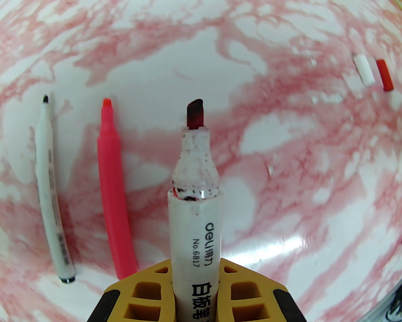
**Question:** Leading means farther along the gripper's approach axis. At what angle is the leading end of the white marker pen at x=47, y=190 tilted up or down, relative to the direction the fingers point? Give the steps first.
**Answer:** Ends: upper x=46, y=95; lower x=69, y=283
Axis, lower to upper (right, down, forward): [-0.13, -0.99, 0.05]
Fingers: [-0.07, -0.45, 0.89]
Result: 60 degrees up.

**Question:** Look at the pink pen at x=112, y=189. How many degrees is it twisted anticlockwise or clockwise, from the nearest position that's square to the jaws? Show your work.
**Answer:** Ends: upper x=106, y=98; lower x=129, y=277
Axis, lower to upper (right, down, forward): [-0.12, -0.99, 0.05]
Fingers: [-0.07, -0.45, 0.89]
Result: 8 degrees anticlockwise.

